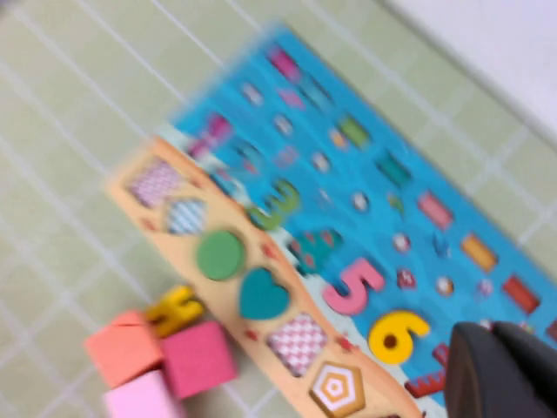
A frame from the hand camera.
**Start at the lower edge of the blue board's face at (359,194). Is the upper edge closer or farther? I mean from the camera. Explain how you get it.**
Normal (right, down, forward): x=-0.05, y=-0.23, z=-0.97
Result: farther

